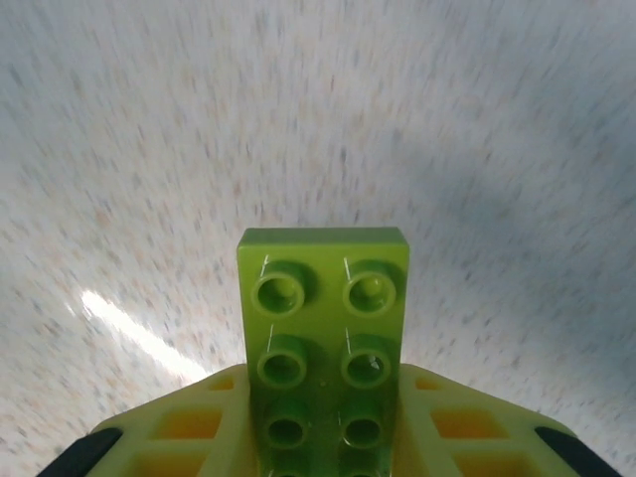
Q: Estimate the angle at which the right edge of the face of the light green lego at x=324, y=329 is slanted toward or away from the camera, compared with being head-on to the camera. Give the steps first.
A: Normal (right, down, forward): x=0.04, y=0.25, z=-0.97
Result: 4° away.
